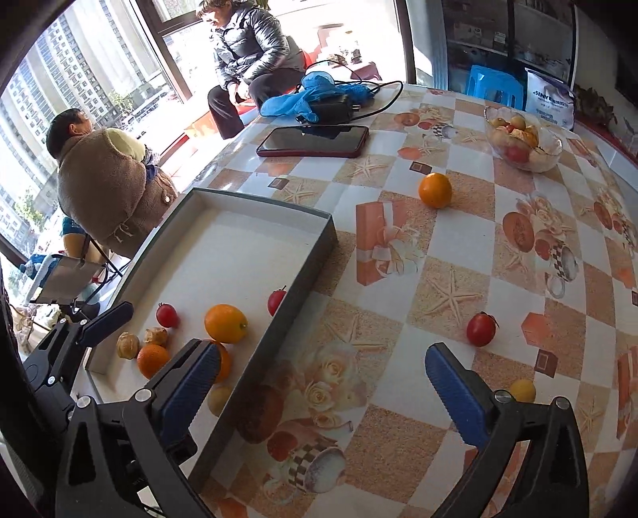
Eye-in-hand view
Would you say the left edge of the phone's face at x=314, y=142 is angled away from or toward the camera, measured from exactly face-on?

away

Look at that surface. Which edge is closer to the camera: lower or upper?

lower

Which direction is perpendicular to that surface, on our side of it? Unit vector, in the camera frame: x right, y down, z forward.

x=-0.22, y=-0.51, z=-0.83

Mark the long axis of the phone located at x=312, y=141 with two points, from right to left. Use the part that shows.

x=368, y=143 and x=256, y=143

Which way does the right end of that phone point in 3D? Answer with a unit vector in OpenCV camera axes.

x=0.92, y=0.19, z=-0.35

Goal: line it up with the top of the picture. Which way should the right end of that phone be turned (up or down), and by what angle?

0 degrees

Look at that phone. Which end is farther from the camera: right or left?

left

